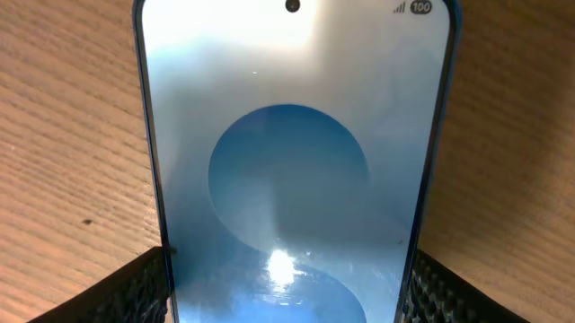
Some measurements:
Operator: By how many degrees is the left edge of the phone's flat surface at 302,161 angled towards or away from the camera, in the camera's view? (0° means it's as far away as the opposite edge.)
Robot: 0 degrees
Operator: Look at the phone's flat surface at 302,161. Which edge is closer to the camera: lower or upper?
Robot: upper
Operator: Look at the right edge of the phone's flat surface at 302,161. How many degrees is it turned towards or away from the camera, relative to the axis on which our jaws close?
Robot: towards by 3 degrees
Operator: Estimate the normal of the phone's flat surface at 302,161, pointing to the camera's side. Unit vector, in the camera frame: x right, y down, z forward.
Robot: (-0.06, 0.29, -0.95)
